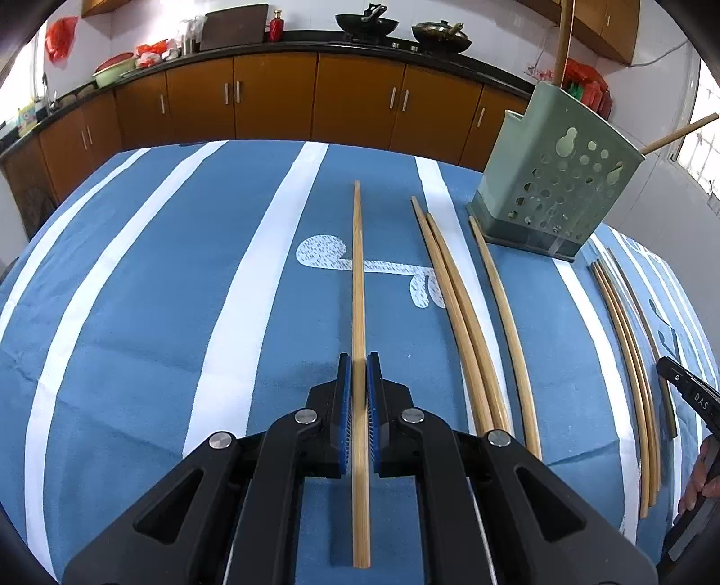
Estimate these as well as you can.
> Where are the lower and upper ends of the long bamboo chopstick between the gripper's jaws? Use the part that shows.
column 362, row 568 and column 356, row 180
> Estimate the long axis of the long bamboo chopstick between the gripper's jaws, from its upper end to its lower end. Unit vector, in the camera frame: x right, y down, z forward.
(0.01, 0.78, -0.63)
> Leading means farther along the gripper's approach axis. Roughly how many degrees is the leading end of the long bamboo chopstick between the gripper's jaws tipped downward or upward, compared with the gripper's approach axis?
upward by 36 degrees
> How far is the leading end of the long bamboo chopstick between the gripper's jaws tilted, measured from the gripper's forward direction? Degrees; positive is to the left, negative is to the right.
1
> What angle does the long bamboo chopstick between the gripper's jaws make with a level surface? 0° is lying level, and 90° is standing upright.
0 degrees
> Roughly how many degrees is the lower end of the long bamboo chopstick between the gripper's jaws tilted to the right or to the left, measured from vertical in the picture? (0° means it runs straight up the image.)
to the right by 1 degree
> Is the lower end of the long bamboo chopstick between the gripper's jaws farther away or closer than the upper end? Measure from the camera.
closer
